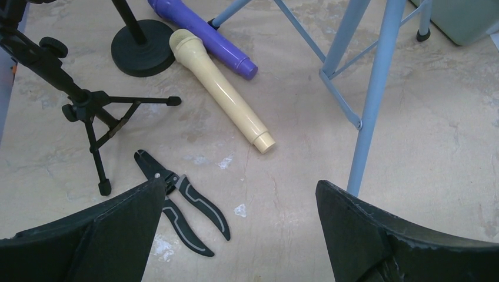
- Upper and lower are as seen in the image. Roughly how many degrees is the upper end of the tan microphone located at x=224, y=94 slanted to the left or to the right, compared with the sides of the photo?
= To the left by 39 deg.
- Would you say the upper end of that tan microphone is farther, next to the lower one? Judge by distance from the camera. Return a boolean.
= True
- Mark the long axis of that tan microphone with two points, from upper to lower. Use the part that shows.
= x=174, y=32 and x=269, y=149
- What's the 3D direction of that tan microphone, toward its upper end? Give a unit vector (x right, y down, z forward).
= [-0.61, -0.76, 0.23]
